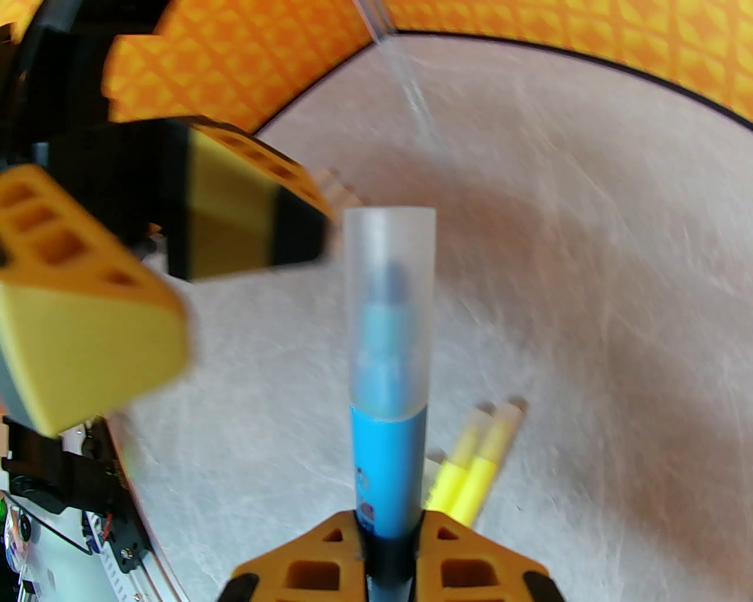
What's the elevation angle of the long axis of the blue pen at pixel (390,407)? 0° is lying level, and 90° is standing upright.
40°.
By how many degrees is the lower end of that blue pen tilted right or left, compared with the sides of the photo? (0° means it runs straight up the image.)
0°.
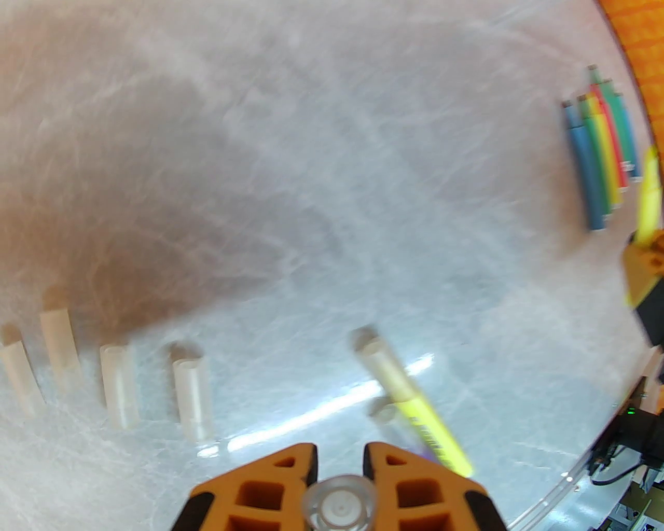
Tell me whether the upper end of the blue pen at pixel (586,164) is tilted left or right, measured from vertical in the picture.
Left.
